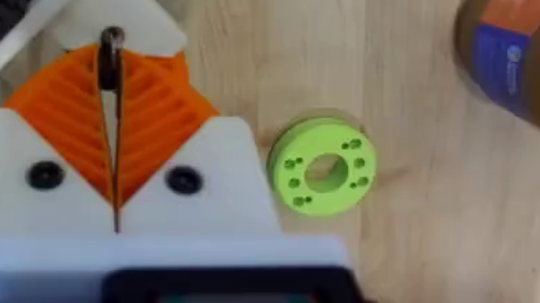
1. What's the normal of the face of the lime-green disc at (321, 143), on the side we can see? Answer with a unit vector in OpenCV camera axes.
[0.33, 0.46, -0.83]
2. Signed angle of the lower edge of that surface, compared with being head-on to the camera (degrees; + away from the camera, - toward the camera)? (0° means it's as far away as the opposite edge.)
29
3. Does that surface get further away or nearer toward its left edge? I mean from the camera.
nearer
